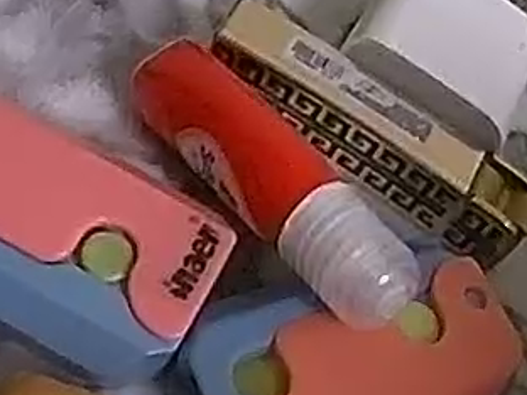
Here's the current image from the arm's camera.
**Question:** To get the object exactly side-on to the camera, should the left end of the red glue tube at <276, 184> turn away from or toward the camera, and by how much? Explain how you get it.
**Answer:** Ends: left <143, 61>; right <403, 313>
Axis, right to left (right, down, forward): (-0.63, -0.61, 0.48)
Result: Turn it 30 degrees toward the camera.

